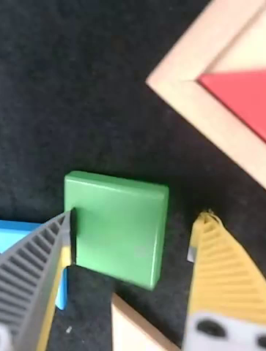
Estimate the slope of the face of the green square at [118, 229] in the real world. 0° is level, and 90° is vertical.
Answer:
7°.
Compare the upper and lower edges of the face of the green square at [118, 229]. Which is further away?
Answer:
The lower edge.
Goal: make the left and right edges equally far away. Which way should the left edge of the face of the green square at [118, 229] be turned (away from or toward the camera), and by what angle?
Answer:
Turn it toward the camera by 10°.
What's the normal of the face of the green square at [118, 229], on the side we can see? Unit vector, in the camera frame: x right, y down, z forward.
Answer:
(-0.12, 0.32, -0.94)
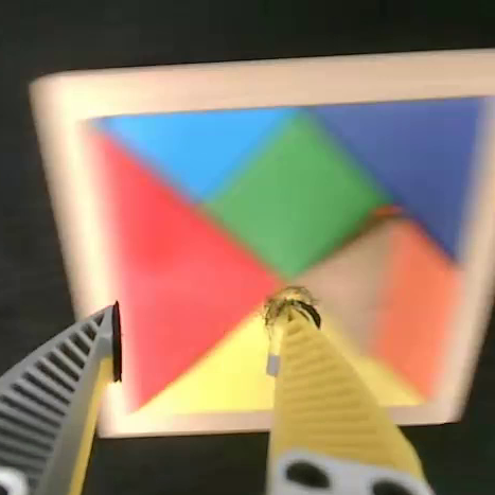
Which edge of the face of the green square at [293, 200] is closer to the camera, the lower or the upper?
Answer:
The upper edge.
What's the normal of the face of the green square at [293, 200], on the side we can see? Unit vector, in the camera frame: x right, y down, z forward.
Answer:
(0.19, 0.44, -0.88)
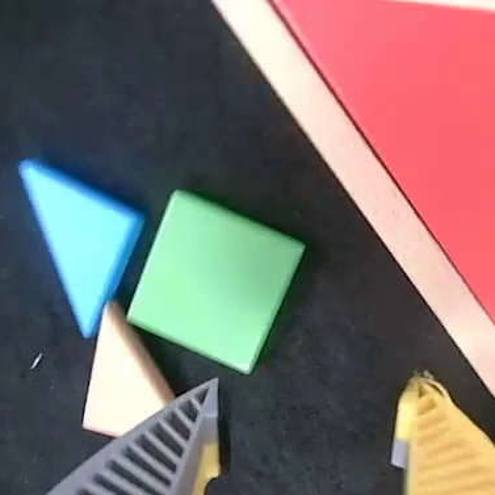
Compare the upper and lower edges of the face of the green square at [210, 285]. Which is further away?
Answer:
The lower edge.
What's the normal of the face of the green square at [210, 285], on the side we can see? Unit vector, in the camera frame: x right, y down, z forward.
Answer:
(-0.17, 0.10, -0.98)
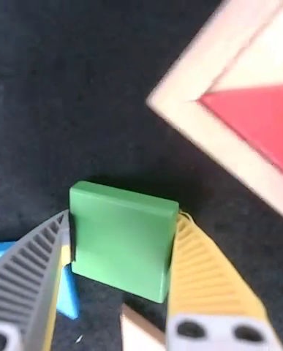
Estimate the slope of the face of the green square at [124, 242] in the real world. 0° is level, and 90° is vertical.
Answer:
16°.
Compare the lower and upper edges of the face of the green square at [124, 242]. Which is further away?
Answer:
The lower edge.
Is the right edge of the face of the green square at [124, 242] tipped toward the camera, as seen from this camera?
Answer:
Yes.
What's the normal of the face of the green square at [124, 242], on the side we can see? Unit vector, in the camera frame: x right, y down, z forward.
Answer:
(-0.24, 0.40, -0.88)
